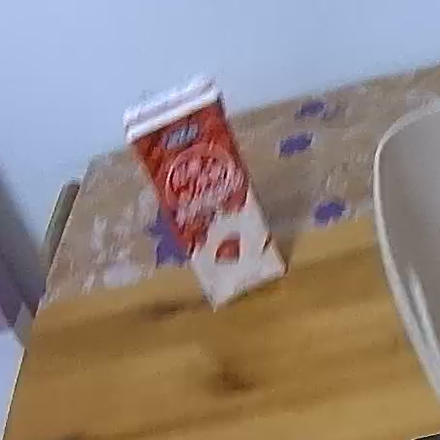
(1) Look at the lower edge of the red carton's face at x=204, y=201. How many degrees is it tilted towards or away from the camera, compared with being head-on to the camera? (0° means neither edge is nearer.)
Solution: away by 29 deg
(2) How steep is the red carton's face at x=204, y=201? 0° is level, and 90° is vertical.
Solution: 90 deg
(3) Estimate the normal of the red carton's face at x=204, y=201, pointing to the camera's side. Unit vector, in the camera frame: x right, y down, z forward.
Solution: [0.24, 0.49, -0.84]
